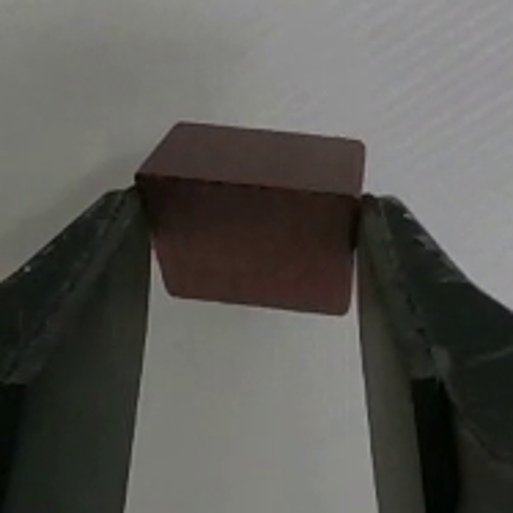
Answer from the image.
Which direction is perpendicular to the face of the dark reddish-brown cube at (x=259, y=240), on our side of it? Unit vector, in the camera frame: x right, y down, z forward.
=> x=-0.14, y=0.78, z=-0.61
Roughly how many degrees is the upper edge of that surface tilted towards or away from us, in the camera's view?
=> 51° towards
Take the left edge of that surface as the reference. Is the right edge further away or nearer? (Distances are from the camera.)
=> nearer
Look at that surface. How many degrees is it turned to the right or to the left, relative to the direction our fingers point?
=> 7° left
